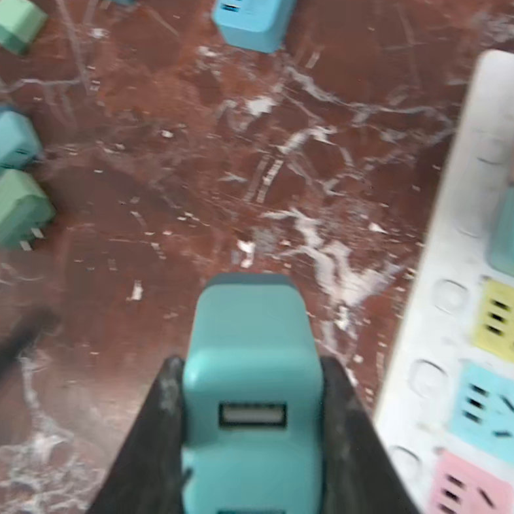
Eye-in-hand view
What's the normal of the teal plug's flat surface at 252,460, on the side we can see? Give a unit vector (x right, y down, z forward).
(0.02, 0.22, -0.97)
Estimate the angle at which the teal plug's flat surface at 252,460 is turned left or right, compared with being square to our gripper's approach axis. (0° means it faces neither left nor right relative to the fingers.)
1 degree left
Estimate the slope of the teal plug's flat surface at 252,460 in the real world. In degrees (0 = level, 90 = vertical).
22 degrees
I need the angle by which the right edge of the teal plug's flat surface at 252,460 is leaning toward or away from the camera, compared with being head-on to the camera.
0 degrees
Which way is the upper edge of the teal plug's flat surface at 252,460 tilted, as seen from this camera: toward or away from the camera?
toward the camera
